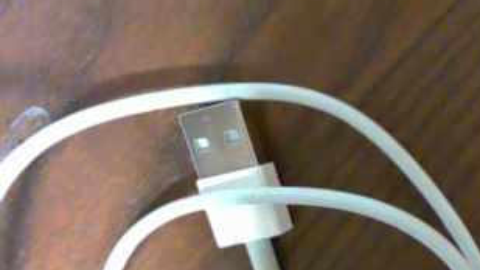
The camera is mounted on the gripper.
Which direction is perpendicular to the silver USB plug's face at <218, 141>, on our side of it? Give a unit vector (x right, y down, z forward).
x=-0.48, y=-0.02, z=-0.88
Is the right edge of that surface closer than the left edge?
Yes.
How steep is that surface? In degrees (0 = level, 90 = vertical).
3°.
